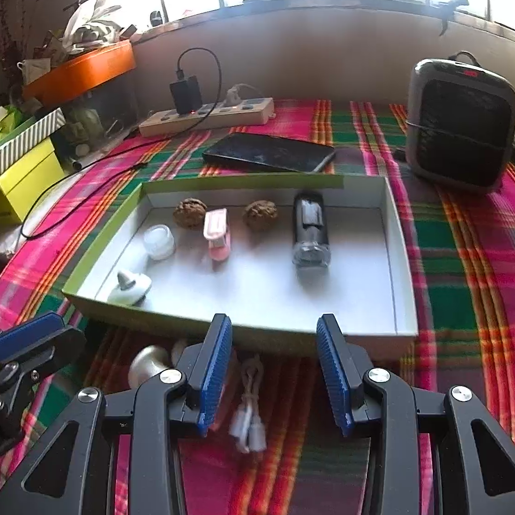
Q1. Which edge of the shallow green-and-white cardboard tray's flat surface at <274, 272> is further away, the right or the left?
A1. The left edge

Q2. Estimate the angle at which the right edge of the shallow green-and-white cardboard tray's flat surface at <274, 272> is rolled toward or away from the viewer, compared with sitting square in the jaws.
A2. Toward the viewer by 8 deg

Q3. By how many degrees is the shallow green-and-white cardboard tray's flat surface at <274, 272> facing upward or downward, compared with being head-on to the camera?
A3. Upward by 39 deg

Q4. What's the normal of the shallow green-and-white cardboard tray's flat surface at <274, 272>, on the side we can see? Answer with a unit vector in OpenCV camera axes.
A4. x=-0.16, y=-0.66, z=-0.73

